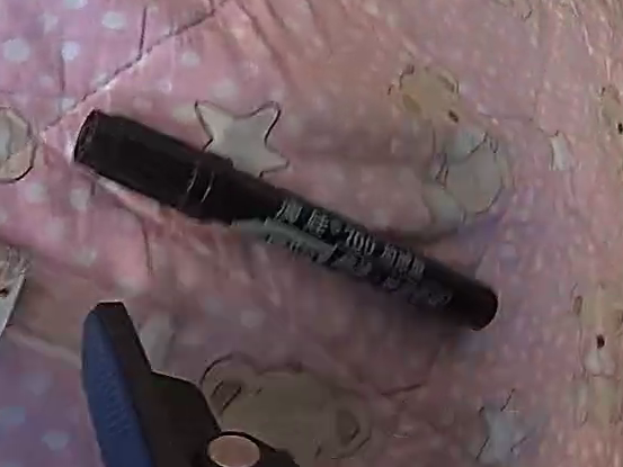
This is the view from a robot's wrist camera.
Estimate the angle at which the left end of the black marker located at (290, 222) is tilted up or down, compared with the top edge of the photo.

up by 24 degrees

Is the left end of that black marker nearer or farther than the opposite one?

nearer

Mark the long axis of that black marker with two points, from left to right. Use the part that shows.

(80, 130) and (494, 316)

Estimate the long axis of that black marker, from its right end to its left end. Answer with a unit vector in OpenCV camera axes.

(-0.78, -0.34, -0.53)

